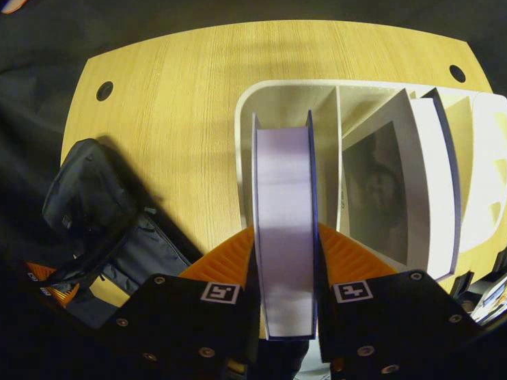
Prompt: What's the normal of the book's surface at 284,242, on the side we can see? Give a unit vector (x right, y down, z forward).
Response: x=-0.13, y=-0.07, z=-0.99

